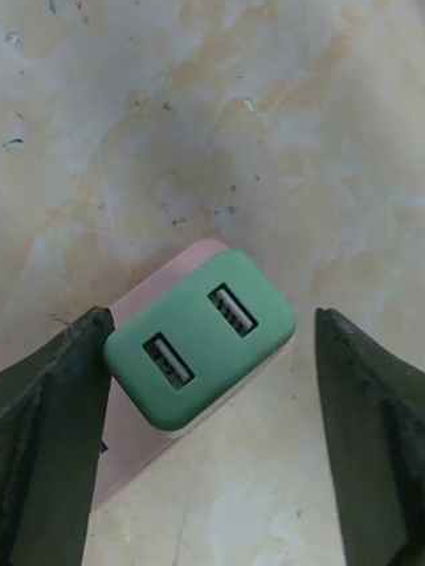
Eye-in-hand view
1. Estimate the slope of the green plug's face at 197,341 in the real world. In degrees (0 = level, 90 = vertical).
16 degrees
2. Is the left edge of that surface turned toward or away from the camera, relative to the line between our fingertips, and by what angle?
Away by 1 degree
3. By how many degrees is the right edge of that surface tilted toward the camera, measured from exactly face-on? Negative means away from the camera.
2
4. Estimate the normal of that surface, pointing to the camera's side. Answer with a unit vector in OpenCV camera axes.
x=-0.01, y=-0.08, z=-1.00
